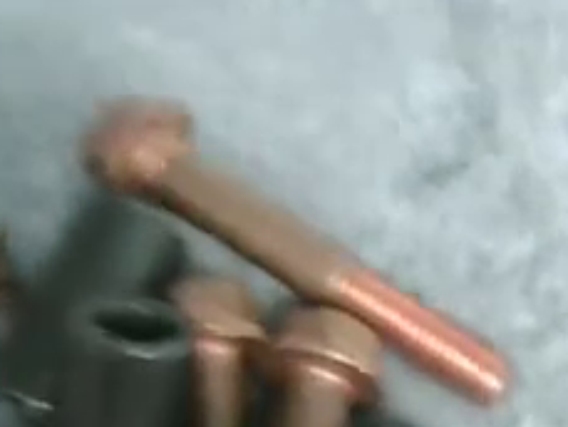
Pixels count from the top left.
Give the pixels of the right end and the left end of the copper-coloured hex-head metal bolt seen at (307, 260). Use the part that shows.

(505, 388) and (95, 123)

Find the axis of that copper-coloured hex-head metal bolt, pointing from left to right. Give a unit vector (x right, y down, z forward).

[0.81, 0.51, -0.28]

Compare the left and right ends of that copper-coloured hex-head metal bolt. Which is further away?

Left.

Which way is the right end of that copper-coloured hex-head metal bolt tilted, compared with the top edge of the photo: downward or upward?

Down.

